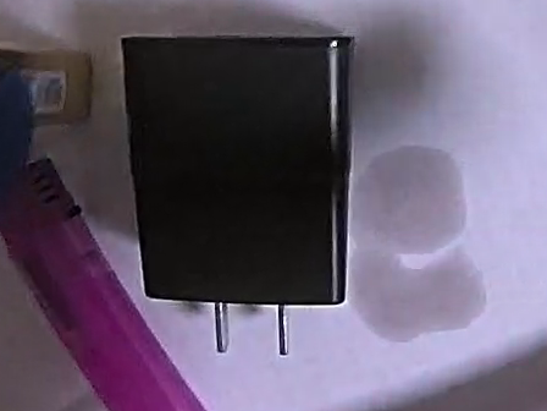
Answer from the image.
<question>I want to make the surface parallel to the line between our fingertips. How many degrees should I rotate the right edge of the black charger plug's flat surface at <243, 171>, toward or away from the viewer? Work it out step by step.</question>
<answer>Normal (right, down, forward): [-0.10, 0.25, -0.96]
Line between the fingertips: [1.00, 0.01, -0.04]
Result: Turn it away from the viewer by 3°.</answer>
